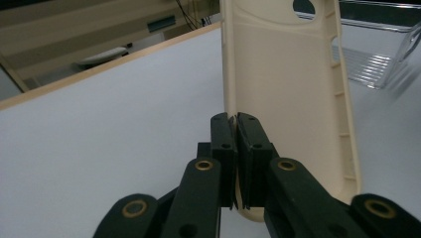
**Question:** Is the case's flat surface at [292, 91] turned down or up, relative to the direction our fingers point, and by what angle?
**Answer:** Up by 31°.

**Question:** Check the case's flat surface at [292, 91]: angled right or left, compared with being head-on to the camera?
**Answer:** Right.

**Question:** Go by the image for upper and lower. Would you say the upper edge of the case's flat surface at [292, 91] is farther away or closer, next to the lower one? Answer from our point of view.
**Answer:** Farther away.

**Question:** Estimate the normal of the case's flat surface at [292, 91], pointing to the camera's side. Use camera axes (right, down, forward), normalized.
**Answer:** x=0.20, y=-0.23, z=-0.95

